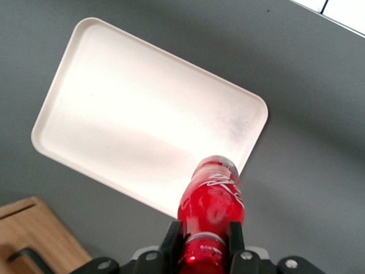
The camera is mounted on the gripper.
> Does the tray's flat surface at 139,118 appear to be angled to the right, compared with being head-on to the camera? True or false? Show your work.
Normal (right, down, forward): [-0.15, 0.05, -0.99]
Result: False
